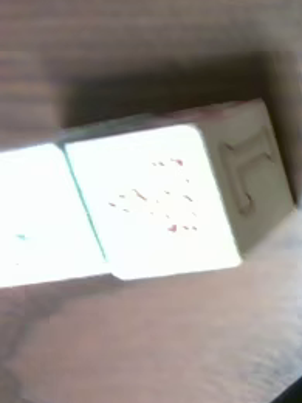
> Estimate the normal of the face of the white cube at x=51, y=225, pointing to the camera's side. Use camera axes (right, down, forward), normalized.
[-0.59, 0.34, -0.74]
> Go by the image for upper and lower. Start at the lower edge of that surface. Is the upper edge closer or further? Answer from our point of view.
Closer.
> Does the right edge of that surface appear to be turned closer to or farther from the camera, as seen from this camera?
Closer.
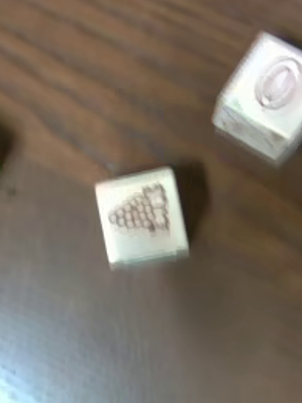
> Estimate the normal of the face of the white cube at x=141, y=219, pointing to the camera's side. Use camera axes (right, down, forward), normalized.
[-0.02, -0.14, -0.99]
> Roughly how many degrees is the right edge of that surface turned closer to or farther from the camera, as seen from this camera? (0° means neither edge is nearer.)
Closer by 2 deg.
